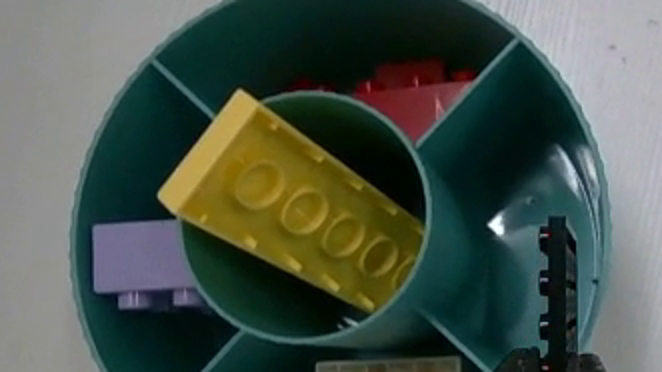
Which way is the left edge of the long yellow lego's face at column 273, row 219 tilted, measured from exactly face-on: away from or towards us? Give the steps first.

Normal (right, down, forward): (0.55, 0.38, -0.74)
Result: towards us

